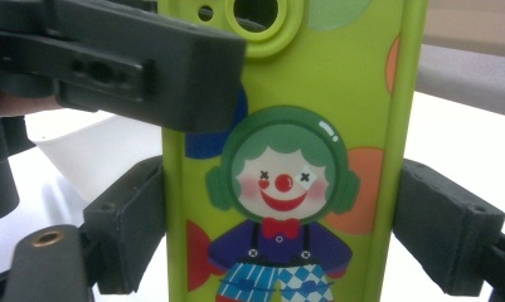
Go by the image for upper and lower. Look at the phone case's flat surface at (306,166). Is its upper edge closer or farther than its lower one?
Closer.
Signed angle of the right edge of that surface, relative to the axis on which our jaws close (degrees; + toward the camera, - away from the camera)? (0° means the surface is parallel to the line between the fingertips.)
2
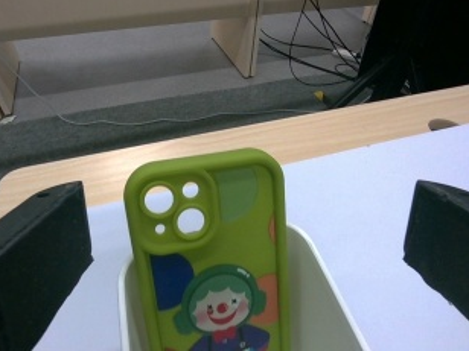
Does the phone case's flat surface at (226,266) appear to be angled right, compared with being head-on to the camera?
Yes.
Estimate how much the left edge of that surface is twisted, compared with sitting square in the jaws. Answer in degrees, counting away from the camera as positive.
-15
